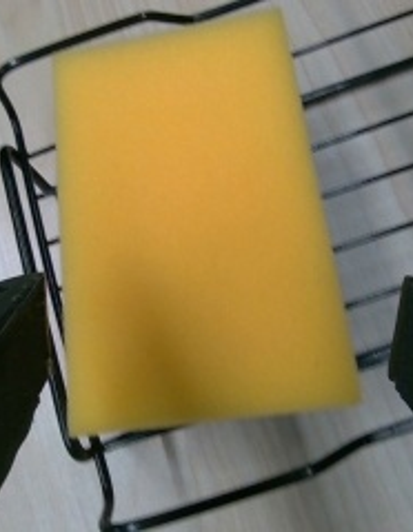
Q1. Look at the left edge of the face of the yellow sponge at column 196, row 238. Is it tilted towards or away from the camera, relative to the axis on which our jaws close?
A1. away from the camera

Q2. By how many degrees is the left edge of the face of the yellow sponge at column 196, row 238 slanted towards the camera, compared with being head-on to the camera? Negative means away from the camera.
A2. -7

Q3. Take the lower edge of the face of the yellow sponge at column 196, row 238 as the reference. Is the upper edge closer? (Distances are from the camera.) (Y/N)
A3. N

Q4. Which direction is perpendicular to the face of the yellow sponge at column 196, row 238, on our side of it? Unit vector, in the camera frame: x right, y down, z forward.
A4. x=-0.09, y=-0.24, z=-0.97

